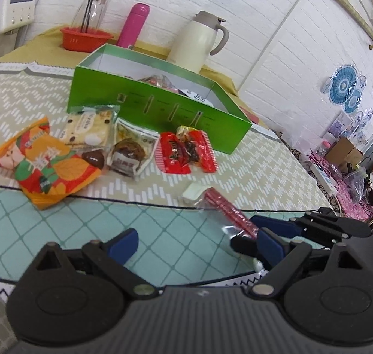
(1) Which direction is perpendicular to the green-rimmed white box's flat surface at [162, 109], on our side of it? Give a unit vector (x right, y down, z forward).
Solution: (0.18, 0.71, -0.68)
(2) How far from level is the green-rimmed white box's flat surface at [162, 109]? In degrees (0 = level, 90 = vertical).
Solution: 89°
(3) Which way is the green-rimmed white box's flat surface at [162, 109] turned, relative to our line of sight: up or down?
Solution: down
